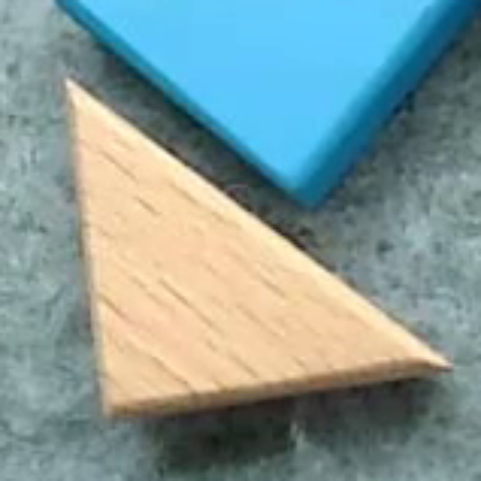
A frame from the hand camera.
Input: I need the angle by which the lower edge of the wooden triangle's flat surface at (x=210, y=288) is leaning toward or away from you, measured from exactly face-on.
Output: 8° toward me.
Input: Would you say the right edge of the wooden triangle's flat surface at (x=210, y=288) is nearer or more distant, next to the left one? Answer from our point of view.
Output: Nearer.
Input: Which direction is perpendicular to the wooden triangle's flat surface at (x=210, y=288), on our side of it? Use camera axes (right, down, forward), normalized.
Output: x=-0.24, y=-0.16, z=-0.96
